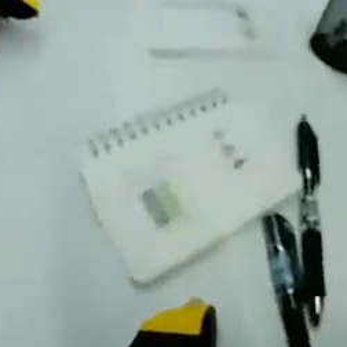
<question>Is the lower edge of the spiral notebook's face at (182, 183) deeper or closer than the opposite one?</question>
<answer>Closer.</answer>
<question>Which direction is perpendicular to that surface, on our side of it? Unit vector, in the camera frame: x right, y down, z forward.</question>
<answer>[0.00, -0.53, -0.85]</answer>
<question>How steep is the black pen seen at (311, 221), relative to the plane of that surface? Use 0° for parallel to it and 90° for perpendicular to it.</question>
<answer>2 degrees.</answer>
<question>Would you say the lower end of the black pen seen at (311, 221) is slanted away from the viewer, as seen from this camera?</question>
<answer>No.</answer>
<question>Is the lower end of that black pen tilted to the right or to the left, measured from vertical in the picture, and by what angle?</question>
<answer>2 degrees right.</answer>
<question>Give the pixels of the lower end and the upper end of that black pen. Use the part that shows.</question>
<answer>(315, 325) and (307, 117)</answer>
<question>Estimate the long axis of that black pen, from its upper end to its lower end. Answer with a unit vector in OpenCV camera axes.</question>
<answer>[-0.23, 0.81, -0.54]</answer>
